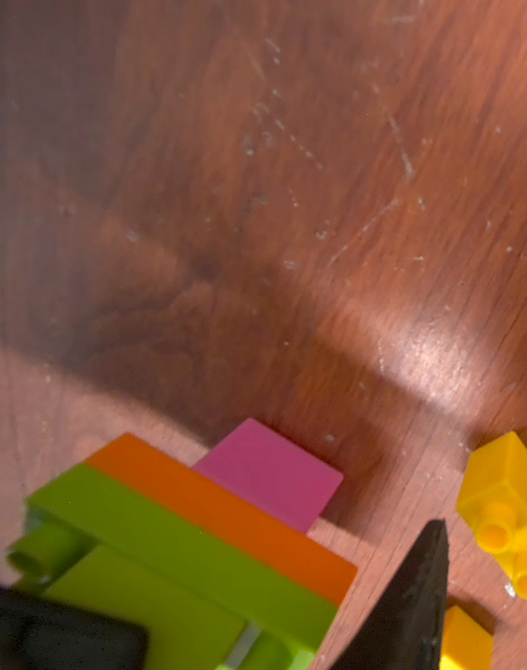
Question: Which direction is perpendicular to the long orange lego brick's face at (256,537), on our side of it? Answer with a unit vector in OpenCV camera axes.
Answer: [0.32, -0.77, -0.55]

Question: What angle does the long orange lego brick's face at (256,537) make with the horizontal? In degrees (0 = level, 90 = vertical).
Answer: 86°

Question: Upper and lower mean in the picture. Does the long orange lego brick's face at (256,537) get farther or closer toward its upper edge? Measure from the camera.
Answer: farther

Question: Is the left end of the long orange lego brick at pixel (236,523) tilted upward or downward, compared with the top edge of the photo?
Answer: upward

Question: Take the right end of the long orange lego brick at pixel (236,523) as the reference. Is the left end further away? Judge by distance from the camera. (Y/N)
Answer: Y

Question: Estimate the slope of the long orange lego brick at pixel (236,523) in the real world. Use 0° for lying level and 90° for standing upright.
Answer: 1°

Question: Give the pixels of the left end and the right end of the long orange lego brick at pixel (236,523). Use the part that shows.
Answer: (103,444) and (349,588)

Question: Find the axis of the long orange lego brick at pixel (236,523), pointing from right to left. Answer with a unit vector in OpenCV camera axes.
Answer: [-0.75, -0.55, 0.36]

